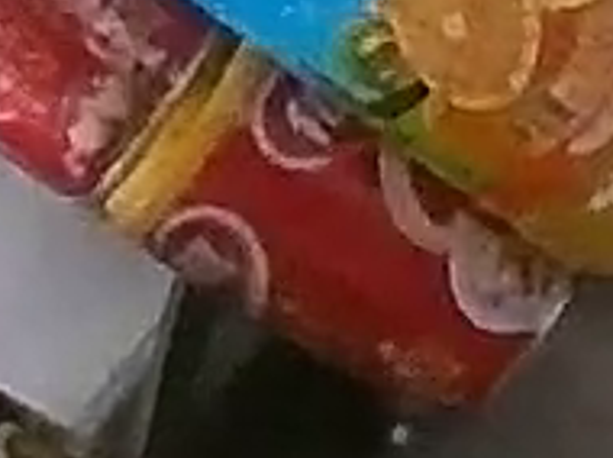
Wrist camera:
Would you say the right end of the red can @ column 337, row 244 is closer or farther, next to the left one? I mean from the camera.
farther
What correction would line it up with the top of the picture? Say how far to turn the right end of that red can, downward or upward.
turn it up by 34°
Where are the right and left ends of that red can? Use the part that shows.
column 525, row 370 and column 152, row 117
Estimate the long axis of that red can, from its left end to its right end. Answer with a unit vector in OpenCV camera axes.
x=0.81, y=0.53, z=0.26
